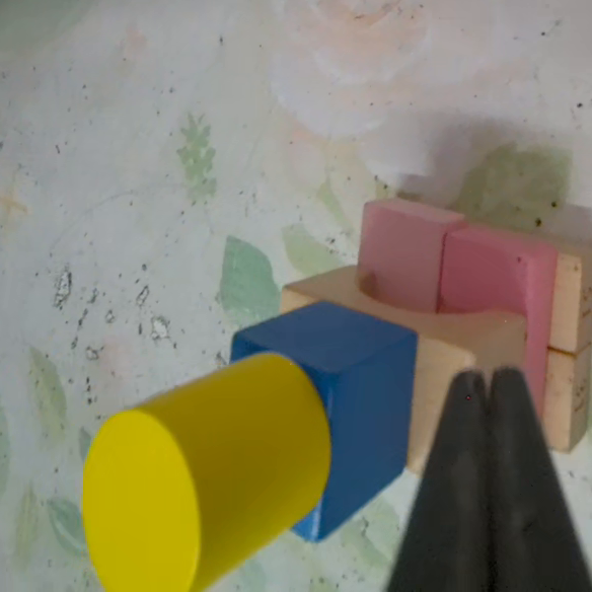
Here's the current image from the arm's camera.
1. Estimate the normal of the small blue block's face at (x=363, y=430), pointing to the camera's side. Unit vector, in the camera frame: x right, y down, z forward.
x=0.74, y=0.23, z=-0.64
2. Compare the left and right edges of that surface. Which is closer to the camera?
left
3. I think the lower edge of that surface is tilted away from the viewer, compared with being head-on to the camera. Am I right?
yes
